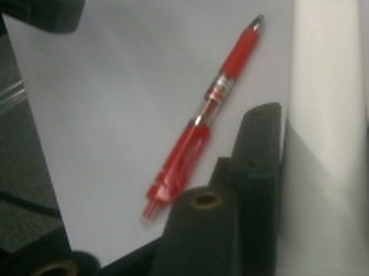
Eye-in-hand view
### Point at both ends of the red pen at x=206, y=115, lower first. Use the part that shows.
x=148, y=220 and x=260, y=16

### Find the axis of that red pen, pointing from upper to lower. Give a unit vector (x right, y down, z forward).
[-0.45, 0.84, -0.29]

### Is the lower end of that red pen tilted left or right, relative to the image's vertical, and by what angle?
29° left.

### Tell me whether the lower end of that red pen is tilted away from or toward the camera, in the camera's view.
Toward.

